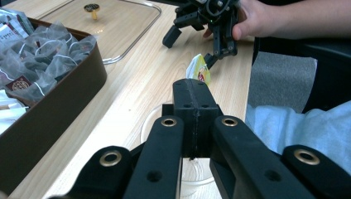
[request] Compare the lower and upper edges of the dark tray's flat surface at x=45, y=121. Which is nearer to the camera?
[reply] The upper edge
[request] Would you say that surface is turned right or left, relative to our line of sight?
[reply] Right
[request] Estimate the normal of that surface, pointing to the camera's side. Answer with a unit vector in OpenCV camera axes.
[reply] (0.93, 0.31, -0.19)
